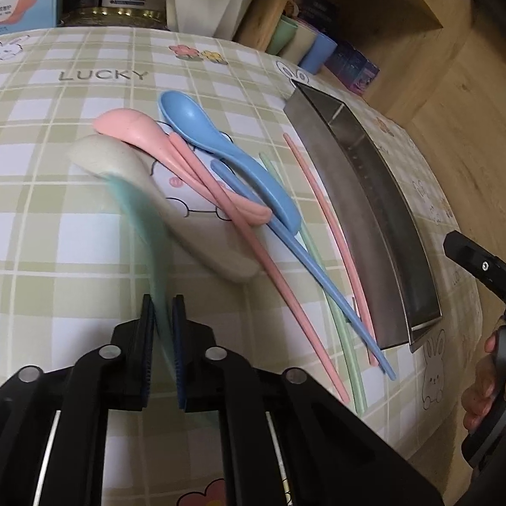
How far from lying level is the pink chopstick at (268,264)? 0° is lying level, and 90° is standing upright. 4 degrees
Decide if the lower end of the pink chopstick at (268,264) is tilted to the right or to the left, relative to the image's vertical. right
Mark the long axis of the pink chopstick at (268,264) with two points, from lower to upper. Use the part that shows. (347,403) and (170,133)
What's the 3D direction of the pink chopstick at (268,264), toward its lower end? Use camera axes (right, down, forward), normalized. x=0.57, y=0.82, z=0.01
